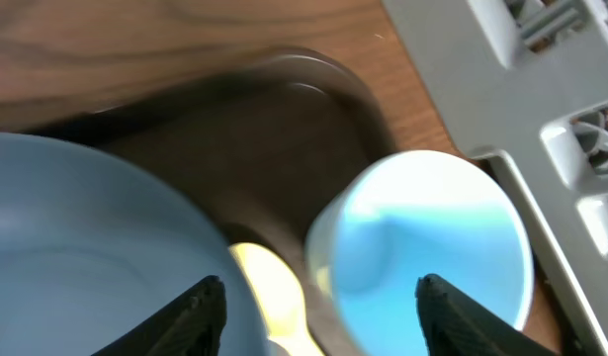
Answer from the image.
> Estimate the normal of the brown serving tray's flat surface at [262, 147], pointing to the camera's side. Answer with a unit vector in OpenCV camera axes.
[0.18, -0.17, -0.97]
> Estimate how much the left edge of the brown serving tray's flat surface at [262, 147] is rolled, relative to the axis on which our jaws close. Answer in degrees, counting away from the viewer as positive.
-13
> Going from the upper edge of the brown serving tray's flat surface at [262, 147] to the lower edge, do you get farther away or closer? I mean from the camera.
Closer.
